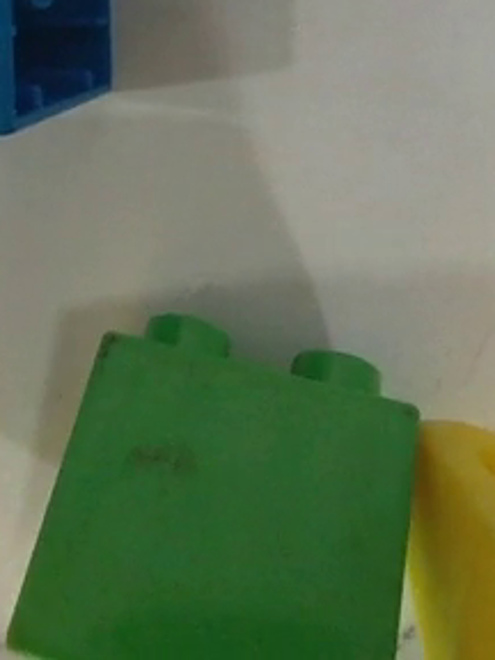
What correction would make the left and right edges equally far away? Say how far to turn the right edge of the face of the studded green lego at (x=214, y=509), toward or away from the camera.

0 deg

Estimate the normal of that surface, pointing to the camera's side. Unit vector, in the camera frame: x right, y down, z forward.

[0.03, -0.21, -0.98]

